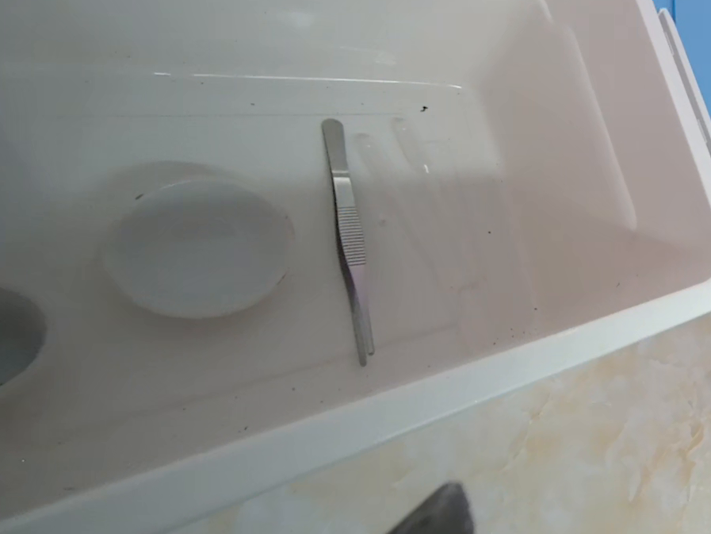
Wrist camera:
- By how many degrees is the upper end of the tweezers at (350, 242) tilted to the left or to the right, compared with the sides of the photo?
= 8° left
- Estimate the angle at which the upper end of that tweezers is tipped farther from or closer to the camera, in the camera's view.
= 19° farther
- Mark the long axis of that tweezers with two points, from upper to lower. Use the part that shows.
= (333, 118) and (367, 365)
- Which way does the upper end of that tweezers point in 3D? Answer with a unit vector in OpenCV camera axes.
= x=-0.14, y=-0.95, z=0.29
